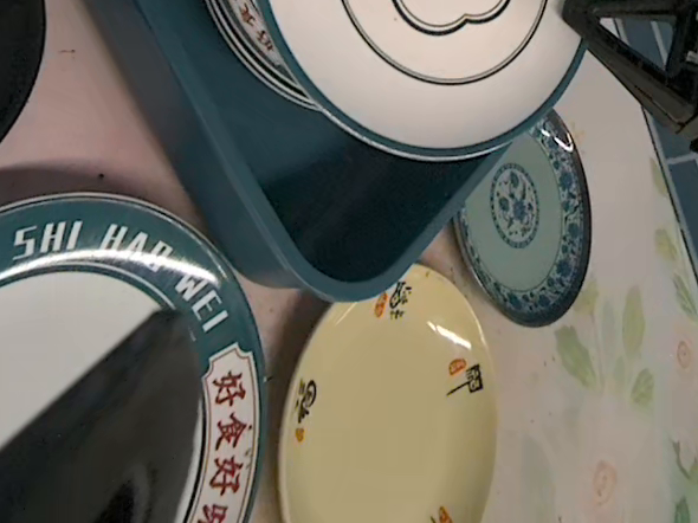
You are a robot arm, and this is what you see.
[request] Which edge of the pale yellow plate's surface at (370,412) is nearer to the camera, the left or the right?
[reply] the left edge
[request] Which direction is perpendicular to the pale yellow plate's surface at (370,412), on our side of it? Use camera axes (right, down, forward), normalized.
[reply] x=0.64, y=-0.05, z=-0.77
